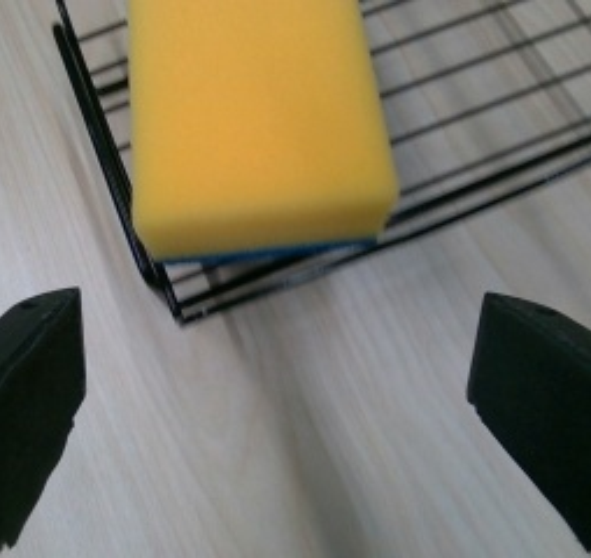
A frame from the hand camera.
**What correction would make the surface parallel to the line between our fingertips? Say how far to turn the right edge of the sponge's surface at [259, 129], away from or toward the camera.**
turn it away from the camera by 3°

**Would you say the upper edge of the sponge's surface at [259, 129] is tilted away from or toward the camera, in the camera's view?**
away from the camera

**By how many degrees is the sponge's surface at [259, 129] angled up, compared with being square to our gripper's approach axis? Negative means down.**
34

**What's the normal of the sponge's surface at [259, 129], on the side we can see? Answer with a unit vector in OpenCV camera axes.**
[0.09, -0.27, -0.96]

